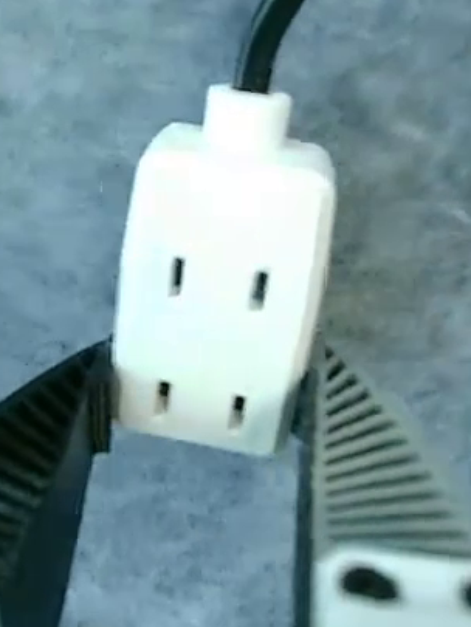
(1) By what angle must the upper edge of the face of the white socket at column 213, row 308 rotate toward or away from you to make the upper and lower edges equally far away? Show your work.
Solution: Normal (right, down, forward): x=-0.14, y=0.38, z=-0.91
Result: turn it 22° away from me
